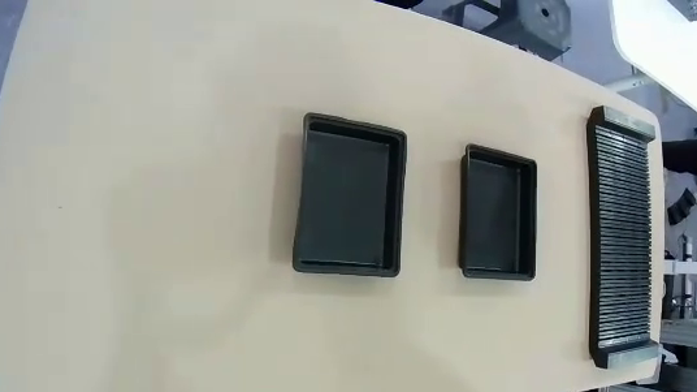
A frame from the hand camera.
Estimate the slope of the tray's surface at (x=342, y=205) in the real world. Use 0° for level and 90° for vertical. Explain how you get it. Normal (right, down, forward): (0.36, -0.13, -0.92)
Up: (0.37, -0.13, -0.92)
Result: 1 degree
